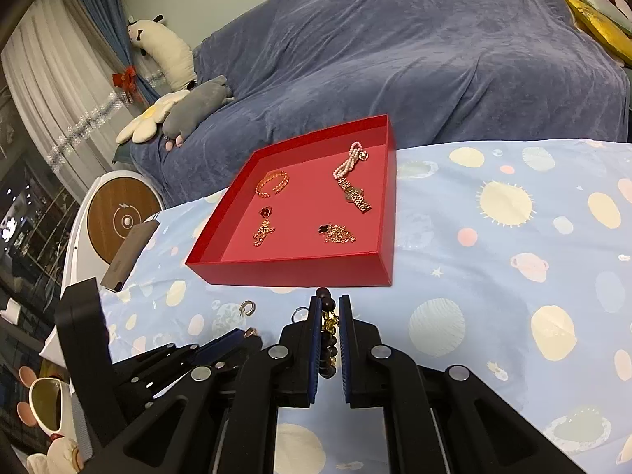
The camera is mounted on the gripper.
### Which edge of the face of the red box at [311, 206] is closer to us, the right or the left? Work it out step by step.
Normal (right, down, forward): (-0.41, -0.61, -0.68)
Result: right

